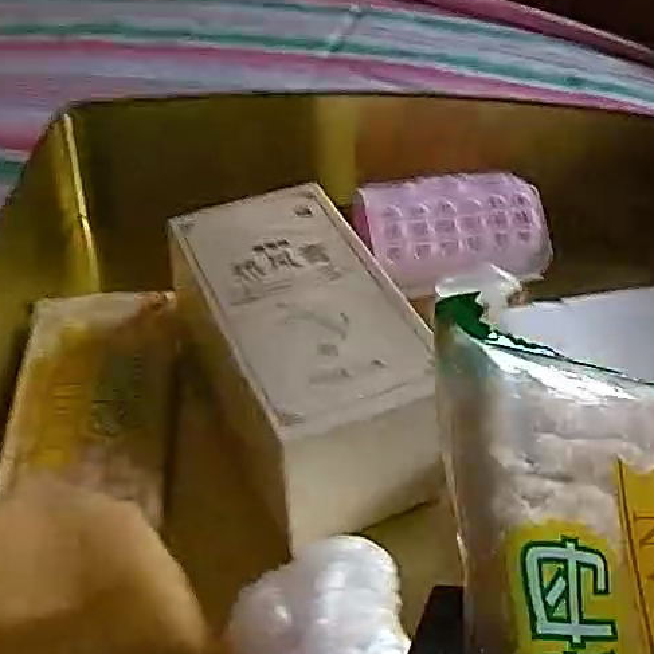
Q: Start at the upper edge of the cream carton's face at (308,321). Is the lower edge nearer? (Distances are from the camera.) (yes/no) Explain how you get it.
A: Normal (right, down, forward): (0.01, -0.73, -0.68)
Result: yes
